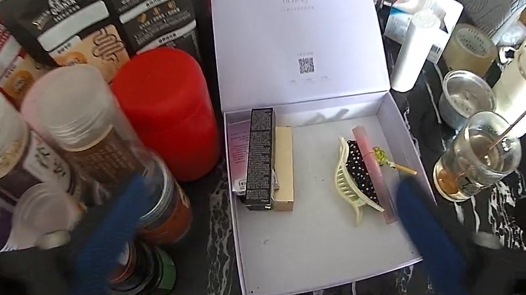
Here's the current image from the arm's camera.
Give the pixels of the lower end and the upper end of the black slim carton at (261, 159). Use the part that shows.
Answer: (258, 210) and (264, 108)
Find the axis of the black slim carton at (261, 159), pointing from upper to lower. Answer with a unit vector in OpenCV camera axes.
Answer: [-0.05, 0.88, -0.47]
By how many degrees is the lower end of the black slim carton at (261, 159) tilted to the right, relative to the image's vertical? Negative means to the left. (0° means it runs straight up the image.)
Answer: -3
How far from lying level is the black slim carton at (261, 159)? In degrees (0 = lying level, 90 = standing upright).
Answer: 0 deg
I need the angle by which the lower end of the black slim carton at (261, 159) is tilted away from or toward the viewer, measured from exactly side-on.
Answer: 27 deg toward the viewer
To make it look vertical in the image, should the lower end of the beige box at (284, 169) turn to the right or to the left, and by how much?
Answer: turn it 1 deg to the left
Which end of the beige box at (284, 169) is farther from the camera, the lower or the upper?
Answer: the upper end
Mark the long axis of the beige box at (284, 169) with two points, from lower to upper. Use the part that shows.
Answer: (284, 211) and (283, 126)
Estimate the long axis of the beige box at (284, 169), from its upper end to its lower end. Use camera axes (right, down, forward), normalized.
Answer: [-0.02, 0.88, -0.48]
